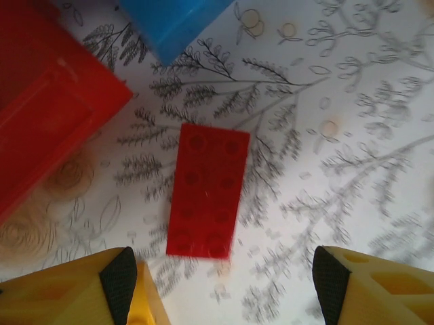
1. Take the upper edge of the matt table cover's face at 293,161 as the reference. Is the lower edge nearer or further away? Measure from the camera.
further away
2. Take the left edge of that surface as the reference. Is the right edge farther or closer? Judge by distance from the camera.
farther
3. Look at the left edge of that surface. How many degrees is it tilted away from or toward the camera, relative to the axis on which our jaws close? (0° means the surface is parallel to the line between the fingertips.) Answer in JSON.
{"direction": "toward", "degrees": 5}
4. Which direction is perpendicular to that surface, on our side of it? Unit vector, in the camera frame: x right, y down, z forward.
(0.07, 0.15, -0.99)
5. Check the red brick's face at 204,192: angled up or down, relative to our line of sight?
down
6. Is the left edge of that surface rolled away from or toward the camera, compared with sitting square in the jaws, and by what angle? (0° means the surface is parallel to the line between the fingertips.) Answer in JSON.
{"direction": "toward", "degrees": 3}
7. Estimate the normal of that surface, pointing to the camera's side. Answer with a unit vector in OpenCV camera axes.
(0.03, 0.16, -0.99)
